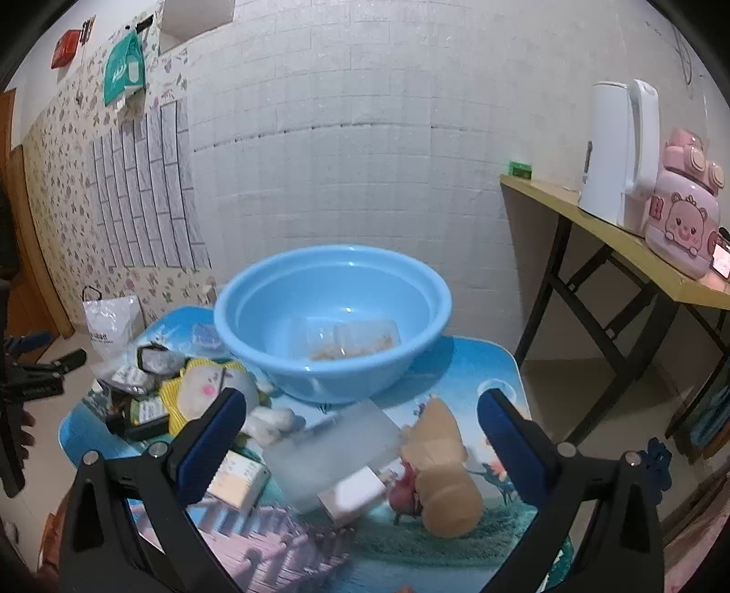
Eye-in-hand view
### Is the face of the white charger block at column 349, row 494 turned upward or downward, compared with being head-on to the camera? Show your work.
Normal (right, down, forward): [0.00, -0.86, -0.52]
Result: up

